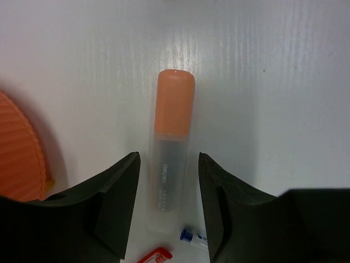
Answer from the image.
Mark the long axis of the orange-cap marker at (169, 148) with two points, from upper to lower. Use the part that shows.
(177, 69) and (162, 232)

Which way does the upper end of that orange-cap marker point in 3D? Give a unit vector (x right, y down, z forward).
[0.09, -0.95, -0.30]

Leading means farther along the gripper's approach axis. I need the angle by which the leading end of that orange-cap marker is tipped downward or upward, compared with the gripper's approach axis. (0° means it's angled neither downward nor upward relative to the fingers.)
58° up.

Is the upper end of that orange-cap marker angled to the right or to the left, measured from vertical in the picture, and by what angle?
5° right.

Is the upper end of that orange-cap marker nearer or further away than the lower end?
Nearer.

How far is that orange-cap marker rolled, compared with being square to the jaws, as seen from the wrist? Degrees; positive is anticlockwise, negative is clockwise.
-7

